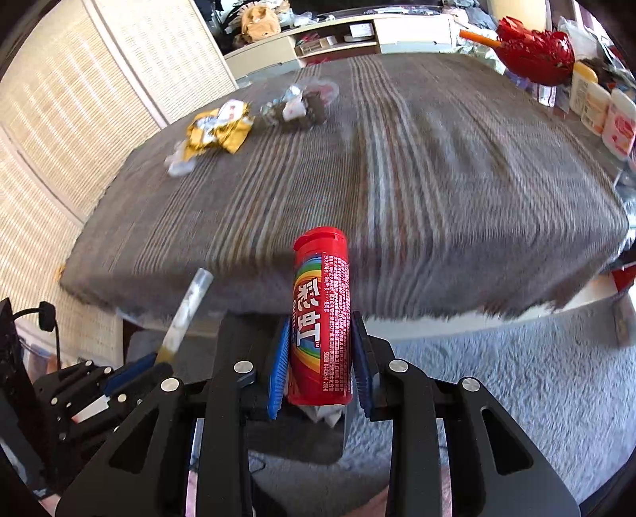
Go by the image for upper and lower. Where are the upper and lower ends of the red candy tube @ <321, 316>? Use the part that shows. <322, 226> and <320, 406>
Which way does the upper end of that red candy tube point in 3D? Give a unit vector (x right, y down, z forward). x=0.01, y=-0.88, z=0.48
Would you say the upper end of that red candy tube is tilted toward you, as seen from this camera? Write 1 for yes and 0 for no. 0
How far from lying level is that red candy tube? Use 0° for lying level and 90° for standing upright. 3°
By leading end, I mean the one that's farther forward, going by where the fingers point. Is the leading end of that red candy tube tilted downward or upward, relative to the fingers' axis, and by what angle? 47° up
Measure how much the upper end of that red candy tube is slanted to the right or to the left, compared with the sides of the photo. 1° right
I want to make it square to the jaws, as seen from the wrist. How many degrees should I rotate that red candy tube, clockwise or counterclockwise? turn it 1° CCW
